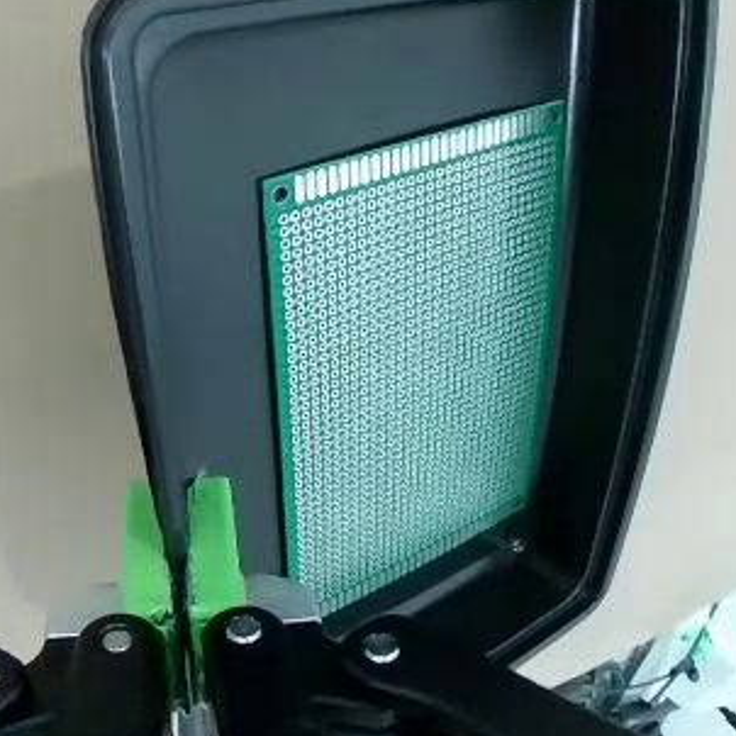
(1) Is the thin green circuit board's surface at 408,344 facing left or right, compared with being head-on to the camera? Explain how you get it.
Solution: Normal (right, down, forward): [0.59, 0.44, -0.68]
Result: right
